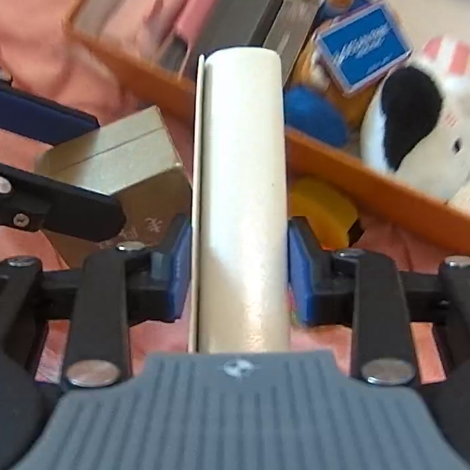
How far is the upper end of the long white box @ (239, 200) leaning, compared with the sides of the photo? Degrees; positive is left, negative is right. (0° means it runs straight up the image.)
-2
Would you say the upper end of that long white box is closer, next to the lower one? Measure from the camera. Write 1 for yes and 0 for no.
0
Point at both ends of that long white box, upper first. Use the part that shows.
(243, 45) and (235, 354)
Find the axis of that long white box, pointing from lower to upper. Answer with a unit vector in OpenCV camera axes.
x=0.03, y=-0.99, z=0.16
